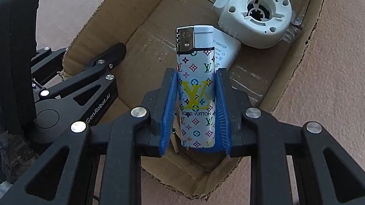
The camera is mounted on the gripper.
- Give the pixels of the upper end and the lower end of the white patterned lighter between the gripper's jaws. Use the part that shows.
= (194, 25) and (198, 148)
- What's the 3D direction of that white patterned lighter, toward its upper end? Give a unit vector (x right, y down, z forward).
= (-0.04, -0.97, -0.24)
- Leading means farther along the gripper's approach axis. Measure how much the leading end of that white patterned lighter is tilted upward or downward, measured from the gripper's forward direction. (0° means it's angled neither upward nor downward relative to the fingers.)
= up by 66 degrees
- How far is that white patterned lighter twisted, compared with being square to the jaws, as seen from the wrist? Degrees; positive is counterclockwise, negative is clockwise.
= 2
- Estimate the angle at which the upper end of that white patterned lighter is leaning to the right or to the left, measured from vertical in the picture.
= left by 2 degrees
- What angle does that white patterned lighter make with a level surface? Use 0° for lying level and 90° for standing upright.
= 19 degrees
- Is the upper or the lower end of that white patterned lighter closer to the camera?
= upper
